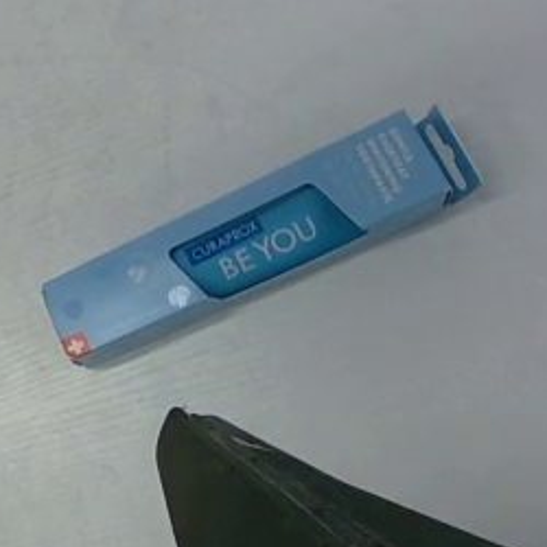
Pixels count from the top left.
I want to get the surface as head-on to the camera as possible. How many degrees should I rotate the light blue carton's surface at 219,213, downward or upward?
Turn it 13° down.
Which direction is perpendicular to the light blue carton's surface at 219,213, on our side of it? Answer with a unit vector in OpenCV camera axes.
x=-0.03, y=-0.16, z=-0.99
